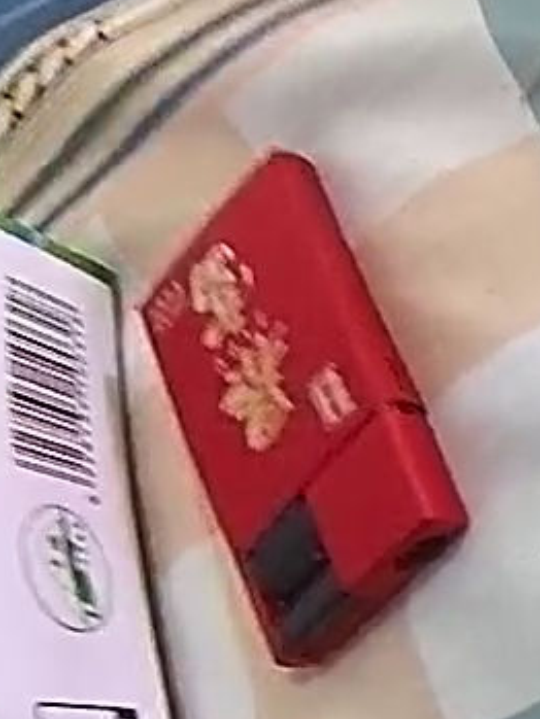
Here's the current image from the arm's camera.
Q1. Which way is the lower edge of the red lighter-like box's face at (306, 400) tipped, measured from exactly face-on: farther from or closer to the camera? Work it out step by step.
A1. Normal (right, down, forward): x=-0.65, y=-0.25, z=-0.71
Result: Closer to the camera

